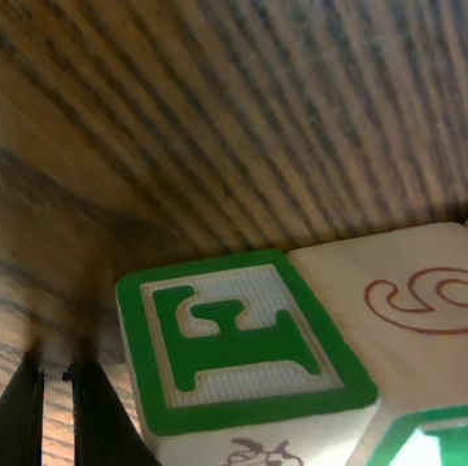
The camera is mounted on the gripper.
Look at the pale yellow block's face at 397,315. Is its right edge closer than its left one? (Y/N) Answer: N
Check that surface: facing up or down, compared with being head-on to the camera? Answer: Up.
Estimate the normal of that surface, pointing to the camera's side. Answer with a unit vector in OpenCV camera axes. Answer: [0.14, -0.69, -0.71]
